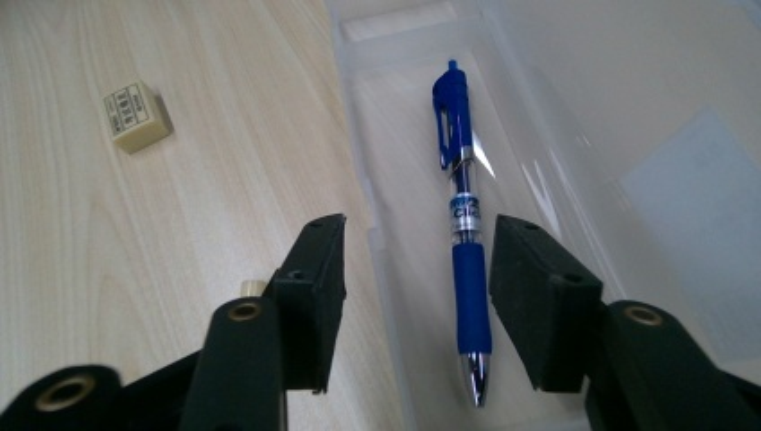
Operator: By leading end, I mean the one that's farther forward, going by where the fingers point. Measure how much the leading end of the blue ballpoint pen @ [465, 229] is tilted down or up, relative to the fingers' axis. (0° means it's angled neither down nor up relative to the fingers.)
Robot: up by 46 degrees
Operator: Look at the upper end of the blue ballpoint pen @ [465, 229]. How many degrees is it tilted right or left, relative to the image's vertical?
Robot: left by 5 degrees
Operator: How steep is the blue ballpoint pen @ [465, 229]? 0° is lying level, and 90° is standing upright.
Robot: 1 degree
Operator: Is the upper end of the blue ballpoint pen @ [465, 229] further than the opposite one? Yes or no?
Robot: yes
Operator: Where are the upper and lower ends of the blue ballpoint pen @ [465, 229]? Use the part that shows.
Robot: [448, 60] and [481, 406]
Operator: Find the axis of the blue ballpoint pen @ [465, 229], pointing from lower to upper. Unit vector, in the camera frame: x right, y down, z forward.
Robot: x=0.01, y=-0.90, z=0.43
